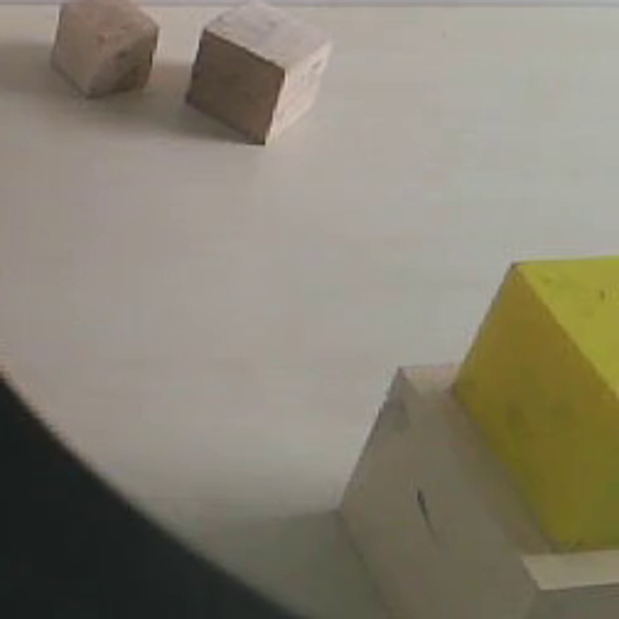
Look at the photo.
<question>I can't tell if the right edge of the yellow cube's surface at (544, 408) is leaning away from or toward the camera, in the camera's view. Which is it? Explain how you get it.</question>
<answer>Normal (right, down, forward): (-0.89, 0.10, -0.45)
Result: Toward</answer>
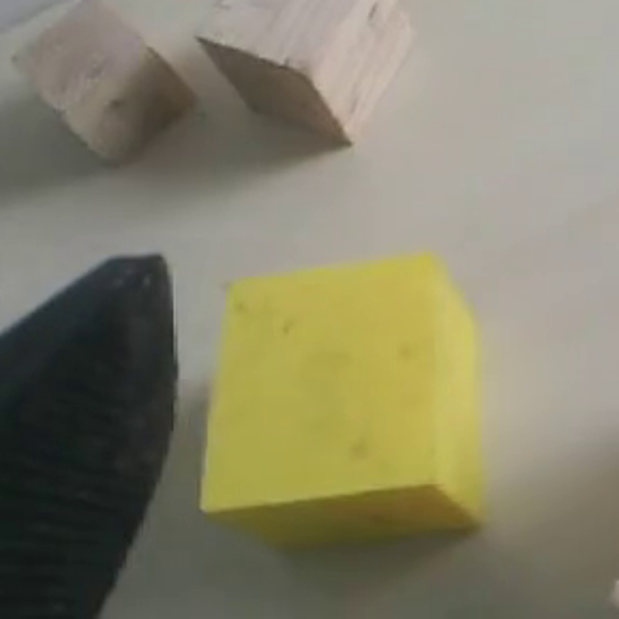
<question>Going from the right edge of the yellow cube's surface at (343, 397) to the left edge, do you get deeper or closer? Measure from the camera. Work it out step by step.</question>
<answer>Normal (right, down, forward): (-0.31, -0.35, -0.88)
Result: Deeper</answer>
